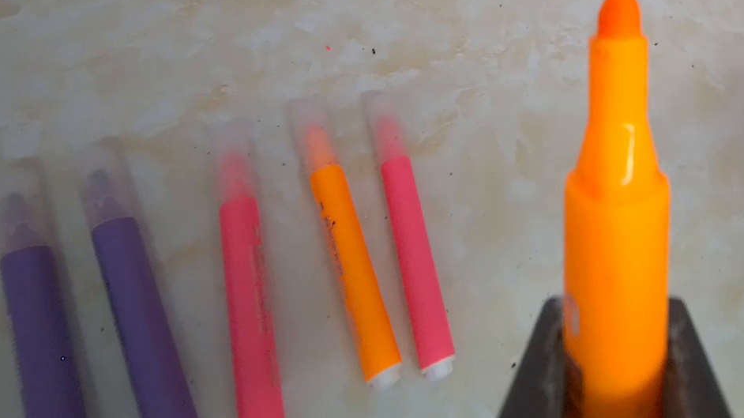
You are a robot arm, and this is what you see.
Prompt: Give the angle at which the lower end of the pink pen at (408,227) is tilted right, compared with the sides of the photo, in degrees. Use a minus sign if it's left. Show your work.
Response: Ends: lower (443,377); upper (376,90)
Result: 13

